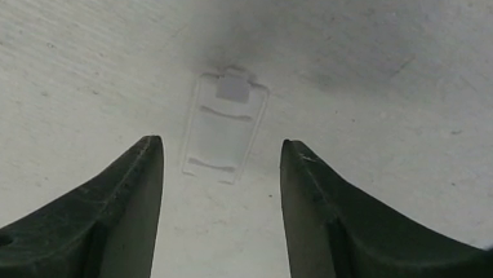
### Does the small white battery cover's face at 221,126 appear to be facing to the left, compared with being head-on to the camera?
yes

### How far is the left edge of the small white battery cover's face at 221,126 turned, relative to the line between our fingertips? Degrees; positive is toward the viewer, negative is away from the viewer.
-8

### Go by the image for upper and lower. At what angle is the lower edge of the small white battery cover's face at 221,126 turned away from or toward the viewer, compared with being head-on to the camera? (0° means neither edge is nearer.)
48 degrees away

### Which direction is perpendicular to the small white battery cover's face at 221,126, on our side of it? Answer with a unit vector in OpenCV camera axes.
[-0.11, 0.75, -0.65]

